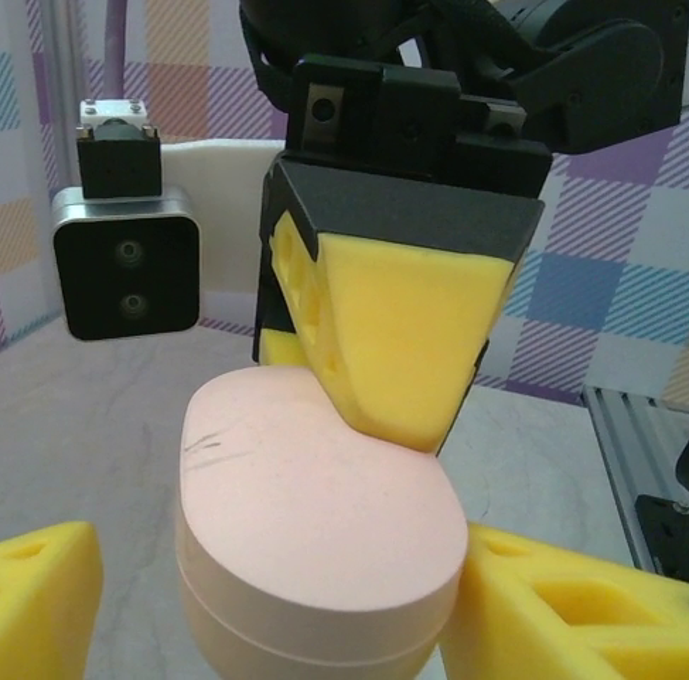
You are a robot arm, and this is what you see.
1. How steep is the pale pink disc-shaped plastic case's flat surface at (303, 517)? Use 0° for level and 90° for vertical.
4 degrees.
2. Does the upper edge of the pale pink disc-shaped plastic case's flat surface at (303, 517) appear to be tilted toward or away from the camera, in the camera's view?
Away.
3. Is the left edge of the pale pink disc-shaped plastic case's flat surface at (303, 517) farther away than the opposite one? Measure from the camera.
No.
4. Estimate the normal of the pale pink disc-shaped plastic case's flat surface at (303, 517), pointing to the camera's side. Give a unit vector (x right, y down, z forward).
[0.16, -0.86, -0.49]
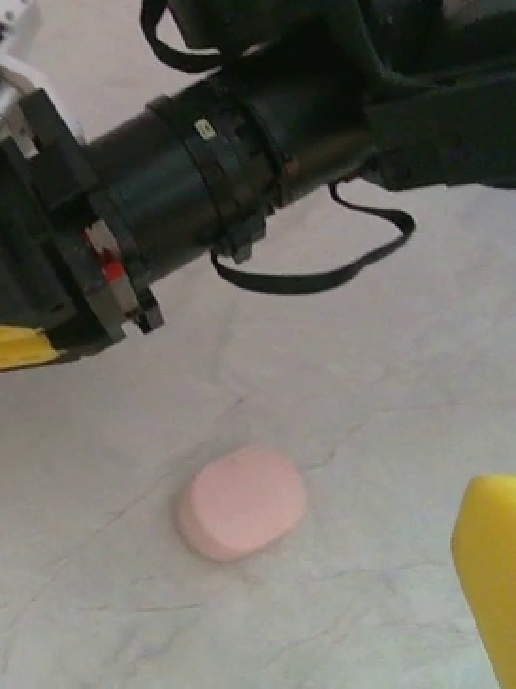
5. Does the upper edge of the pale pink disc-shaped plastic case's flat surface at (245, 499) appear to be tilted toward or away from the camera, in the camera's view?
Away.
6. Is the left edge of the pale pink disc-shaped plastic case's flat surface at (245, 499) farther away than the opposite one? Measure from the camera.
No.
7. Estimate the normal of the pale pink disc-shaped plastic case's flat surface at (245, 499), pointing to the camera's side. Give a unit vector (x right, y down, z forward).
[0.45, -0.49, -0.75]
